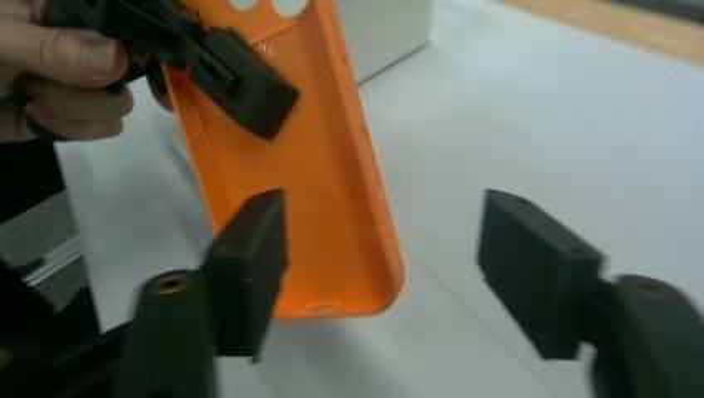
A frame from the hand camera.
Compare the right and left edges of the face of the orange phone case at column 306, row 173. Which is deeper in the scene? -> left
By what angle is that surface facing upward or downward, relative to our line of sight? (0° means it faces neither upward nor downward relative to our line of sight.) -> 13° down
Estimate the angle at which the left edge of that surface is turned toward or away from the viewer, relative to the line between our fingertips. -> 25° away
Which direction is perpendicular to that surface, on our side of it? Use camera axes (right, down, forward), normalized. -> [-0.42, 0.25, -0.87]
